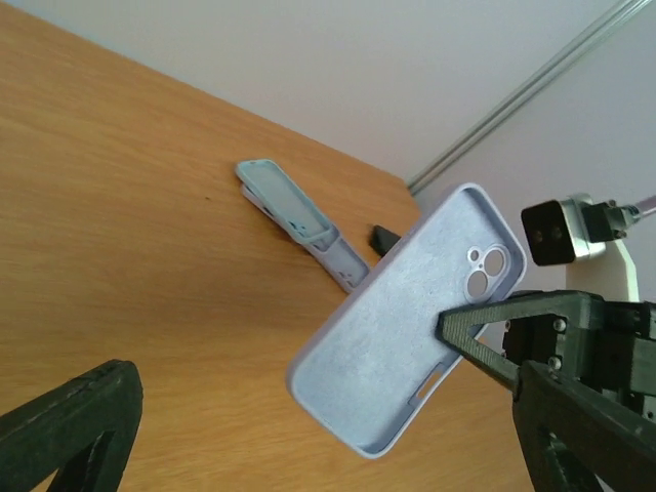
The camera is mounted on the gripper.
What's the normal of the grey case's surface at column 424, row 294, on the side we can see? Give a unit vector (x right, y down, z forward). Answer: (0.41, 0.14, -0.90)
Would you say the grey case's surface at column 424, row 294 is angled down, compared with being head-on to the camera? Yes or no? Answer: yes
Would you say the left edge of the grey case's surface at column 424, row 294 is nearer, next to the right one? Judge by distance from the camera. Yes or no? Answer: yes
